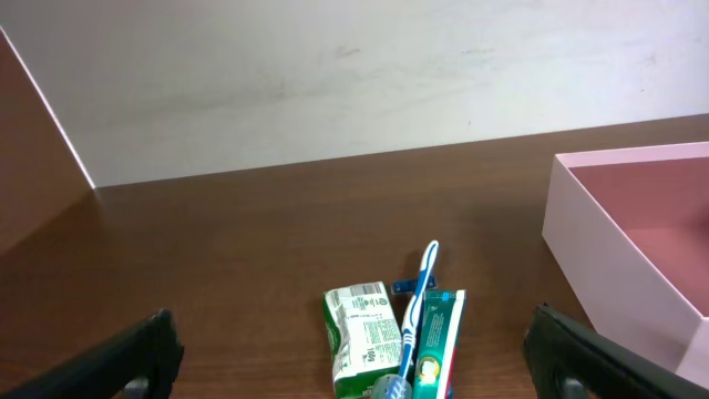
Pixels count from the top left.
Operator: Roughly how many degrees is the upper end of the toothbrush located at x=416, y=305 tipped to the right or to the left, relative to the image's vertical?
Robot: 14° to the right
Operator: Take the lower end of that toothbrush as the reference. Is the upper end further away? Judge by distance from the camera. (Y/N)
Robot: Y
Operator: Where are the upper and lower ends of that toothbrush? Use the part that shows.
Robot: x=432, y=239 and x=399, y=376
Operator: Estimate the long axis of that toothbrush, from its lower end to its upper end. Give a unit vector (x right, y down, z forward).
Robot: [0.31, -0.48, 0.82]
